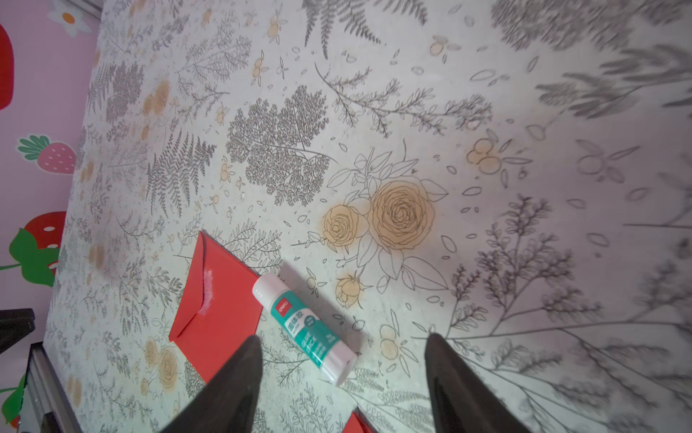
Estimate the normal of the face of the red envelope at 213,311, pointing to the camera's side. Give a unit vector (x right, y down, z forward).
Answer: x=-0.47, y=-0.07, z=-0.88
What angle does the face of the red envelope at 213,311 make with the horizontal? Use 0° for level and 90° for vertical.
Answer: 2°
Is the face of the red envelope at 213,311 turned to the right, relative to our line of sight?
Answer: No
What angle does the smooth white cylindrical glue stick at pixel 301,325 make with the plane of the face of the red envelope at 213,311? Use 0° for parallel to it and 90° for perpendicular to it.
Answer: 4°
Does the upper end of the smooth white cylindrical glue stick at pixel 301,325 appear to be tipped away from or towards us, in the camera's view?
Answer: Away from us
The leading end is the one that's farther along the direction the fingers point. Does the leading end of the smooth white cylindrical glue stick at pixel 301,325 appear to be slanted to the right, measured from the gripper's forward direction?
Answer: No
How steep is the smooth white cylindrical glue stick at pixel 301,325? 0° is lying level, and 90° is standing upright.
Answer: 2°
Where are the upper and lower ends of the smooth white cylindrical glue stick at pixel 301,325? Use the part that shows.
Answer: 257,279 and 348,374
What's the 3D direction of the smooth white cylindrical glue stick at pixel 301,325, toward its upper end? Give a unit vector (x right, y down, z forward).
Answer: x=-0.75, y=-0.42, z=0.51
